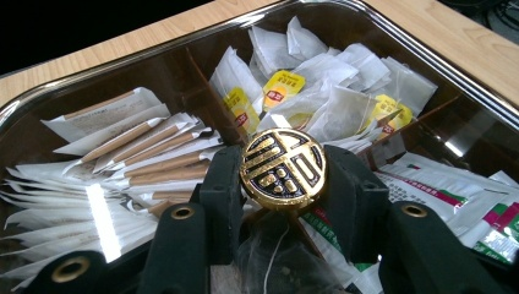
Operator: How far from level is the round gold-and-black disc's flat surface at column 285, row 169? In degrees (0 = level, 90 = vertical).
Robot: 3°
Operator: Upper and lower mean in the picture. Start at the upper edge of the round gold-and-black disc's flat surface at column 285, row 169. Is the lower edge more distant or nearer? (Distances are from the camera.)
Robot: Nearer
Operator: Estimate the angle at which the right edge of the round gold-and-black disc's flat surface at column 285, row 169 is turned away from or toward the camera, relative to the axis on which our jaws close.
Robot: Toward by 6°
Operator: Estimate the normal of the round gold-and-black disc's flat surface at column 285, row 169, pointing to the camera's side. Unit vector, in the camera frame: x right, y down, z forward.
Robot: x=-0.09, y=-0.52, z=-0.85
